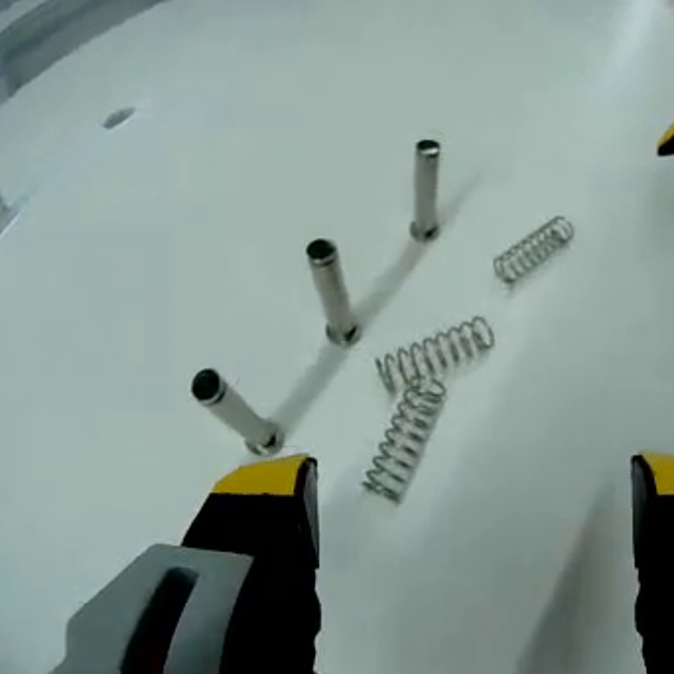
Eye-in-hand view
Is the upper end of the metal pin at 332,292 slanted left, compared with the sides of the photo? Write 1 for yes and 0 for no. 1
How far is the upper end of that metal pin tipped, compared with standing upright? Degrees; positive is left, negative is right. 1
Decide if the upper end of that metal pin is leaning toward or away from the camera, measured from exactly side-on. toward the camera
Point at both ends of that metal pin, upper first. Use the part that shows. 318,239 and 348,345
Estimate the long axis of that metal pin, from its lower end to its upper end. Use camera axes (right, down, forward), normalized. [-0.17, -0.49, -0.85]
